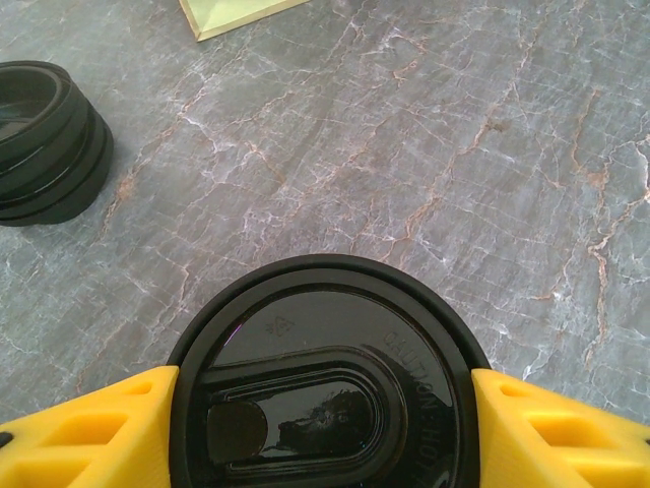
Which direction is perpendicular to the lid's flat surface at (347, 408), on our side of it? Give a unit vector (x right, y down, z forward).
[-0.04, -0.37, -0.93]
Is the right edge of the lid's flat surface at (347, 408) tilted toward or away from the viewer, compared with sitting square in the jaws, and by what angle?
toward by 1 deg
